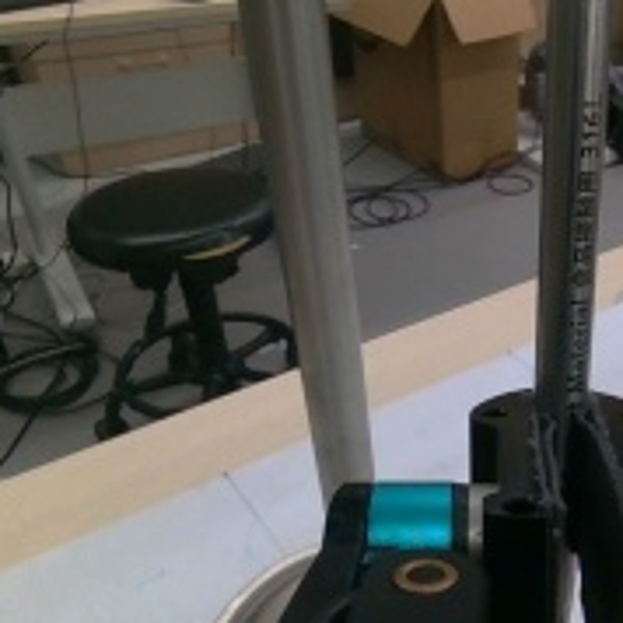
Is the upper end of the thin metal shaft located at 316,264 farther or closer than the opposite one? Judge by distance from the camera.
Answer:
closer
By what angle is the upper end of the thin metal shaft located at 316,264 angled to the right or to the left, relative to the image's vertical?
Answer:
8 deg to the left
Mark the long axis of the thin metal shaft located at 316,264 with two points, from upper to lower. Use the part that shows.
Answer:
281,0 and 348,495
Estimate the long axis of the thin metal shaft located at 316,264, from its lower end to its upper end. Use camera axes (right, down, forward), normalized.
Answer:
x=-0.11, y=-0.86, z=-0.49
